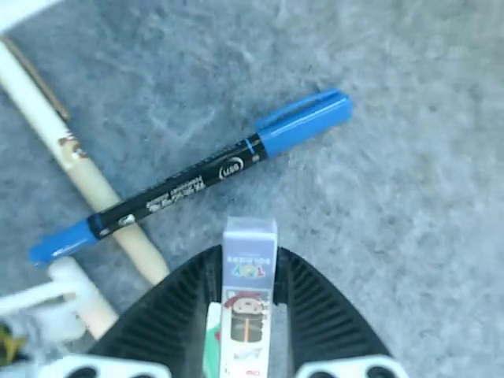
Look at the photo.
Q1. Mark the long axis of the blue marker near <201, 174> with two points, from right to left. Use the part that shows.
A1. <350, 98> and <31, 261>

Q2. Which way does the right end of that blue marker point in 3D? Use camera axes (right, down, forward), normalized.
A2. (0.89, -0.46, 0.00)

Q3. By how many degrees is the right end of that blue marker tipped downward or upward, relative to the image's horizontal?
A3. Up by 27°

